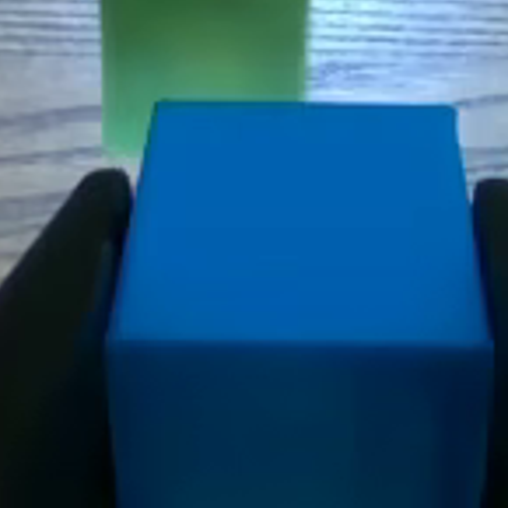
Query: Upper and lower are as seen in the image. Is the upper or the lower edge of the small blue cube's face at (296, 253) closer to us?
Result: Lower
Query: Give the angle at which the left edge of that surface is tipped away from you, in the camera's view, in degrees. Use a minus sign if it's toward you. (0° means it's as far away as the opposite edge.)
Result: -1
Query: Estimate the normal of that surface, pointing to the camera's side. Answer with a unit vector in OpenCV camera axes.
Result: (-0.01, -0.72, -0.70)
